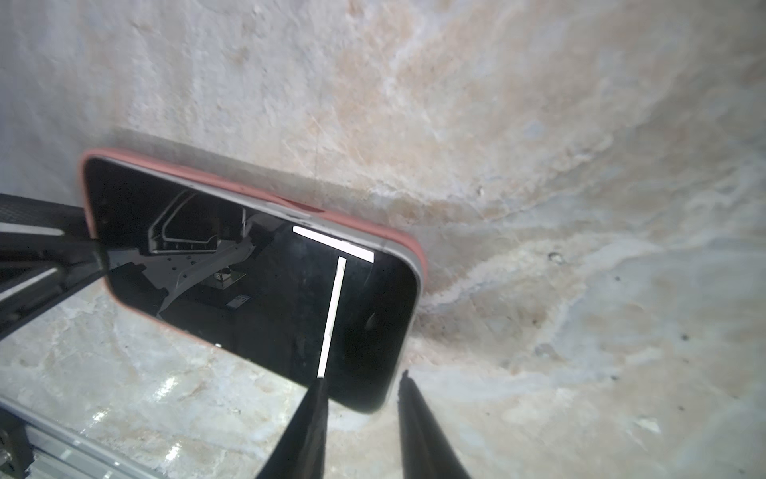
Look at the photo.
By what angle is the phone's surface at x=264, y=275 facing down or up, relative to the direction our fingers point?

Up by 5°.

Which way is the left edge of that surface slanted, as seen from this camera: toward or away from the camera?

Away from the camera.

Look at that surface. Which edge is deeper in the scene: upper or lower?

The lower edge.

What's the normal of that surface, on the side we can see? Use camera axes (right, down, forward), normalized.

x=-0.17, y=0.35, z=-0.92

